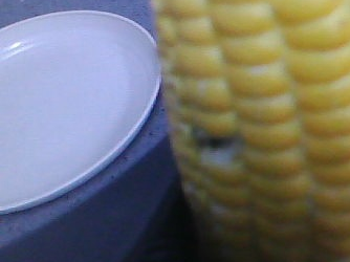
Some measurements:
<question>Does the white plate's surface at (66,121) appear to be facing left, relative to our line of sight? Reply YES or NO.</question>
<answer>YES</answer>
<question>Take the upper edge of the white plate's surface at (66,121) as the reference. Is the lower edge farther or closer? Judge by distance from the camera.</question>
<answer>Closer</answer>
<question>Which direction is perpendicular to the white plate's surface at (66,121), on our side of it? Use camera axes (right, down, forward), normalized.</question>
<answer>x=-0.22, y=-0.61, z=-0.76</answer>
